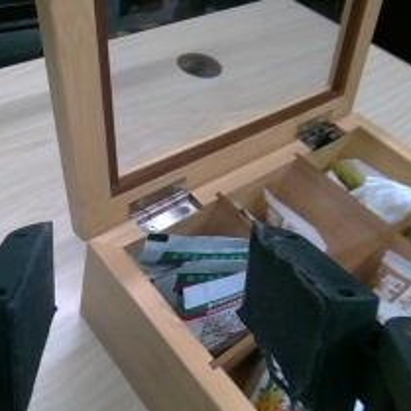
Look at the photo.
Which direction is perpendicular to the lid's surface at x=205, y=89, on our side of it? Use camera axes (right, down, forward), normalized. (0.70, 0.24, -0.67)
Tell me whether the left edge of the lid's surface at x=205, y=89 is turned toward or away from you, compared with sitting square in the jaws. toward me
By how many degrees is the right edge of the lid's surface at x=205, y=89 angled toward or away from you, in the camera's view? away from me by 45 degrees
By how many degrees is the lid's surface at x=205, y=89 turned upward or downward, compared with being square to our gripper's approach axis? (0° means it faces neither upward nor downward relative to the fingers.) downward by 3 degrees
